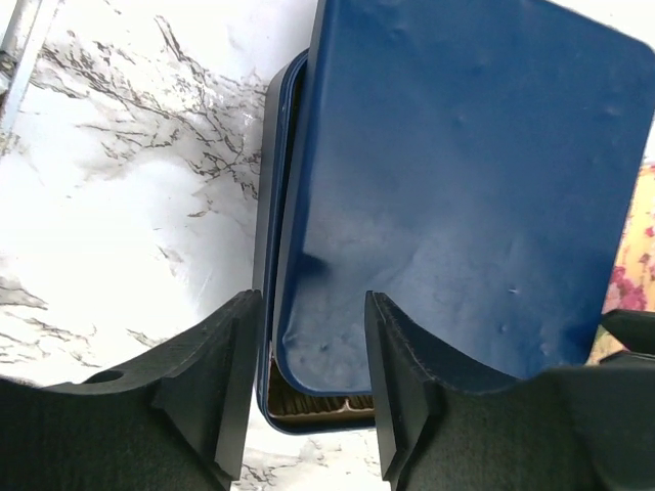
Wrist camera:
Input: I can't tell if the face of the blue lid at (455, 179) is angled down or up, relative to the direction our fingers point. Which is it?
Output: up
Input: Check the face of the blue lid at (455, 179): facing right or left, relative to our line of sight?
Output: right
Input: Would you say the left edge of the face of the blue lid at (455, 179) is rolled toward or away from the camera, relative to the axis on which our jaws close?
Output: toward
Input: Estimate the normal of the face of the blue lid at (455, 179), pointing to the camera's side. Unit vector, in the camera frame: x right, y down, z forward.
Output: x=0.28, y=0.22, z=-0.93
